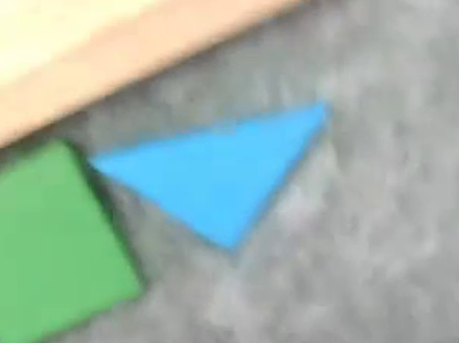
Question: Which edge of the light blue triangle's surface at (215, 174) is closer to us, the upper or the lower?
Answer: upper

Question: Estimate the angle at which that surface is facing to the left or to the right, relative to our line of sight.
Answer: 6 deg right

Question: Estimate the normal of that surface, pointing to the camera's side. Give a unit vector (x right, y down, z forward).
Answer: (0.11, 0.24, -0.96)

